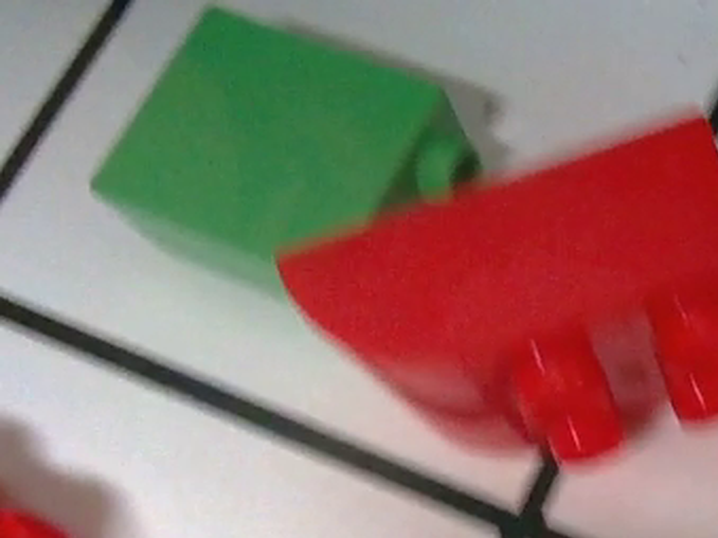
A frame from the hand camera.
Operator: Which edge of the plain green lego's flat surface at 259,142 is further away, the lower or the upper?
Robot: The upper edge
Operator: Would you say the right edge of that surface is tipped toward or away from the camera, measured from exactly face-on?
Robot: Toward the camera
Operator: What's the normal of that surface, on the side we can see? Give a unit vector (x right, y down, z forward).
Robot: (-0.40, -0.46, -0.79)
